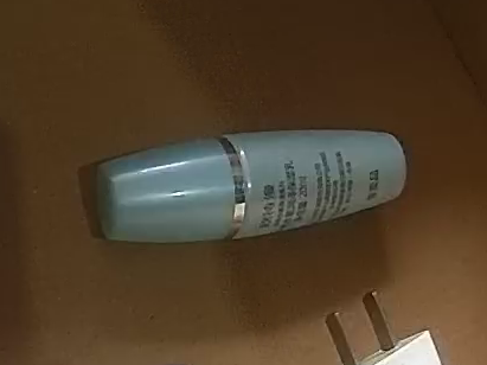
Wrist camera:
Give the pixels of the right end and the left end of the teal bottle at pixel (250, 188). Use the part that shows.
(407, 164) and (91, 209)
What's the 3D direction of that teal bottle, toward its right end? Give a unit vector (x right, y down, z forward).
x=0.91, y=-0.12, z=0.40
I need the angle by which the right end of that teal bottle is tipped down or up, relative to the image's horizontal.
Up by 8 degrees
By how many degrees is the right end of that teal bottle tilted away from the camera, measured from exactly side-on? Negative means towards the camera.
26
